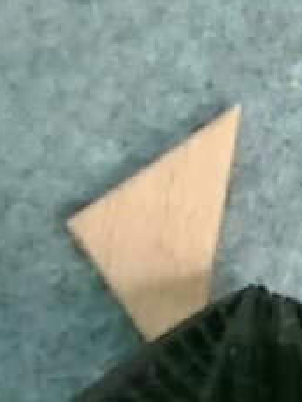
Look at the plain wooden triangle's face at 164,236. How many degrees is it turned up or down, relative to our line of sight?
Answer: 3 degrees up
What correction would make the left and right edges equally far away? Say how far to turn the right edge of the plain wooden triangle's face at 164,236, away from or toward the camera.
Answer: Turn it 7 degrees away from the camera
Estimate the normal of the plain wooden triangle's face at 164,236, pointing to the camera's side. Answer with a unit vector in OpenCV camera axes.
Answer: (-0.13, -0.09, -0.99)
